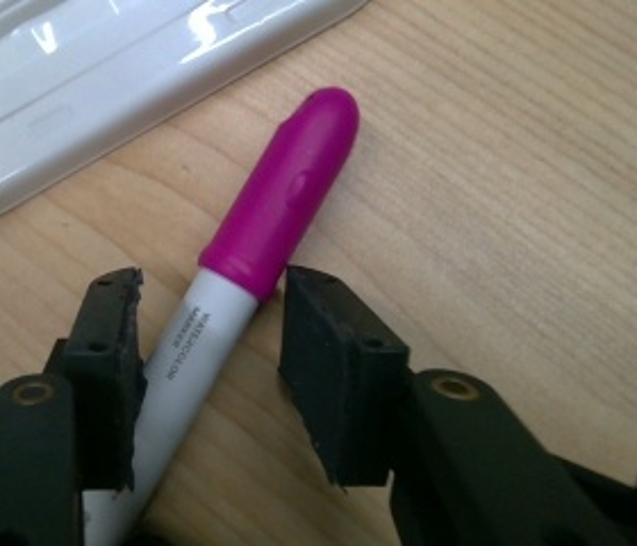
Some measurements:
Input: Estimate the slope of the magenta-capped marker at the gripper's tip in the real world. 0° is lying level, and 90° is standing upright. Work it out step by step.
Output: Ends: upper (x=344, y=89); lower (x=228, y=282)
Axis, lower to upper (right, down, forward): (0.50, -0.86, 0.13)
Up: (0.16, -0.13, -0.98)
Result: 4 degrees
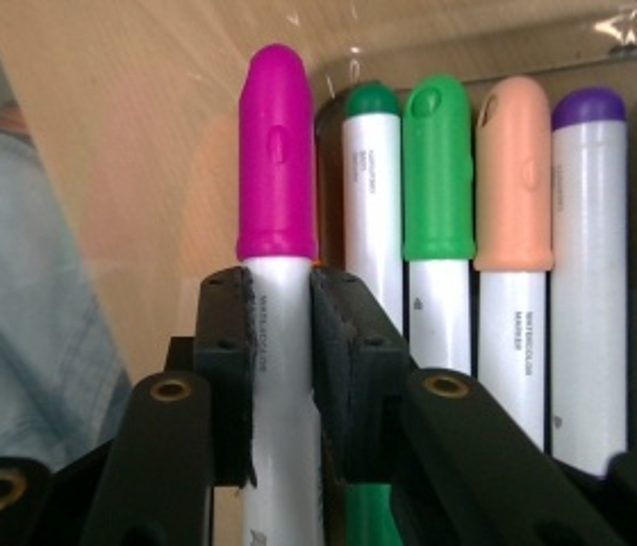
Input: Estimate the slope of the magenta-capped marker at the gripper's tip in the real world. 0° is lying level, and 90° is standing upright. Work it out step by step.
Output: Ends: lower (x=274, y=259); upper (x=282, y=44)
Axis, upper to lower (right, down, forward): (-0.03, 0.99, -0.12)
Up: (-0.14, -0.01, -0.99)
Result: 6 degrees
